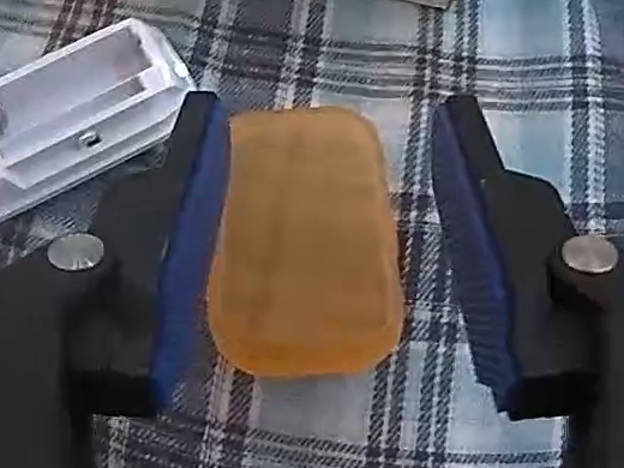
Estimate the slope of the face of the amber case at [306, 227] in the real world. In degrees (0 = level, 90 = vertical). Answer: 4°
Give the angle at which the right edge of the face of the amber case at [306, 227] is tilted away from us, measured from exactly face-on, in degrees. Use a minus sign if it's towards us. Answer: -5
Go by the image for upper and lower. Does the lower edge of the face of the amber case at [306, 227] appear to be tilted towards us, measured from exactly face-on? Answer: Yep
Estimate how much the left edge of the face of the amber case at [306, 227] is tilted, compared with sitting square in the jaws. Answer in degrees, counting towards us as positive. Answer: -4
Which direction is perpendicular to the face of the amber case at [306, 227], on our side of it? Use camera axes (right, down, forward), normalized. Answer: [-0.07, -0.30, -0.95]
